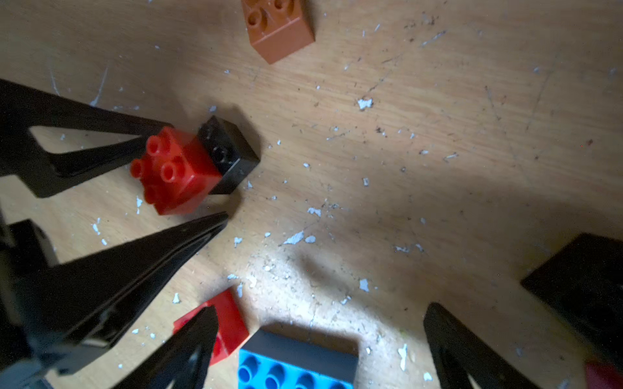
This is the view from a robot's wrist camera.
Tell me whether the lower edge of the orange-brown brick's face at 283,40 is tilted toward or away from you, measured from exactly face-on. away from me
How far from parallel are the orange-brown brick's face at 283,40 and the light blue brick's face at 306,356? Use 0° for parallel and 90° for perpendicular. 17°
